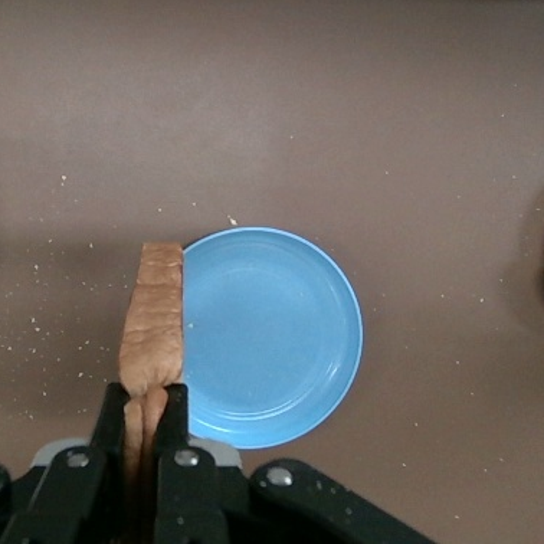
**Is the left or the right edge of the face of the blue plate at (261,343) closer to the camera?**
the left edge

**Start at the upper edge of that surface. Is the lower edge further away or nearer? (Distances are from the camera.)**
further away

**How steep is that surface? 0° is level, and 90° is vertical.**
1 degree

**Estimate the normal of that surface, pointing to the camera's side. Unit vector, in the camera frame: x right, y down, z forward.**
(0.21, 0.18, -0.96)

